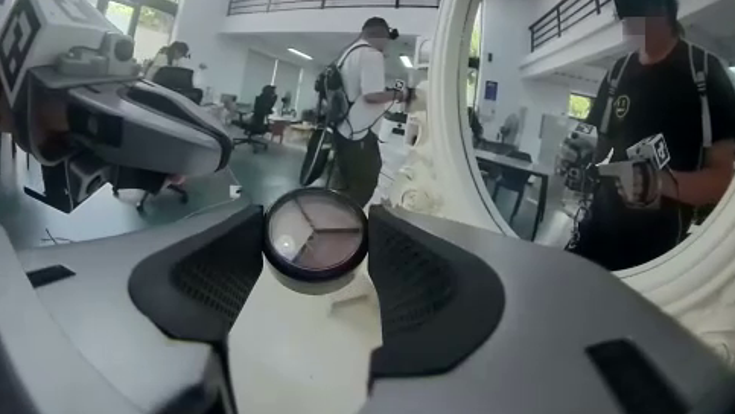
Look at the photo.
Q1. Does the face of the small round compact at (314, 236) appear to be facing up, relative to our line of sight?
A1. Yes.

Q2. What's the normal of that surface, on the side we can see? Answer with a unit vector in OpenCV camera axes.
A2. (0.20, -0.43, -0.88)

